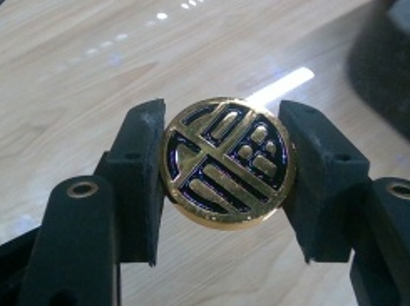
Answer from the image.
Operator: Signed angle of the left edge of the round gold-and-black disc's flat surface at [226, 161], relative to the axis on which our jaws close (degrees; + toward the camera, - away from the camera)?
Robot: -3
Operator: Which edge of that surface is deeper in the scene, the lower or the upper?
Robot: Upper.
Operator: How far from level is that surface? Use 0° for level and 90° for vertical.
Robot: 9 degrees.
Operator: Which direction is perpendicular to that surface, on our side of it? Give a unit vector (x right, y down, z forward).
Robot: [-0.01, -0.31, -0.95]
